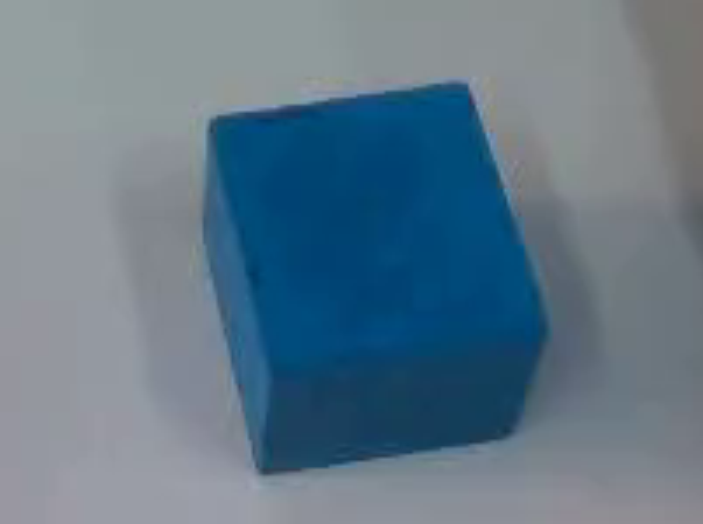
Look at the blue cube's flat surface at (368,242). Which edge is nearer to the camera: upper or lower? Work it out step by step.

Normal (right, down, forward): x=0.04, y=-0.43, z=-0.90
Result: the lower edge

